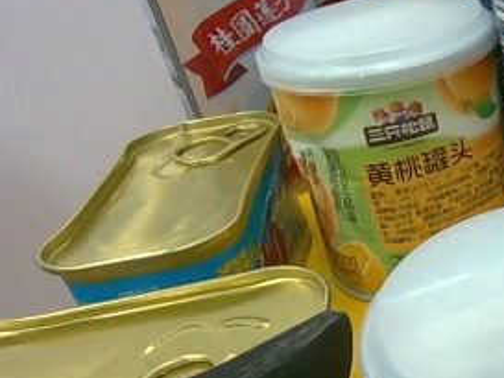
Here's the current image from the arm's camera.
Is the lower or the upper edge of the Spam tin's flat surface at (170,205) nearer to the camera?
Lower.

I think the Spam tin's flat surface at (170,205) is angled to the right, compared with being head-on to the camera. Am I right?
No.

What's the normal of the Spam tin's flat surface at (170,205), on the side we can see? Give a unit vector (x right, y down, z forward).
x=-0.32, y=-0.87, z=-0.38

